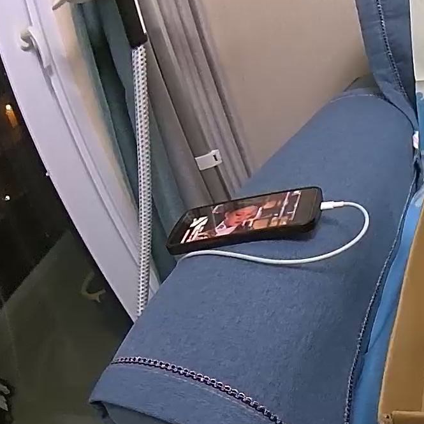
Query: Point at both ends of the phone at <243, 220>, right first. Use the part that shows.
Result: <323, 207> and <165, 237>
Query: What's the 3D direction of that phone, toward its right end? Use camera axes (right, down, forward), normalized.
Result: (0.92, -0.16, -0.36)
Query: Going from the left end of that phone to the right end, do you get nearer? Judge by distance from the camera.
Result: Yes.
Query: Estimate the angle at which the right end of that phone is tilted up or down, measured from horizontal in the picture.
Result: Up by 11°.
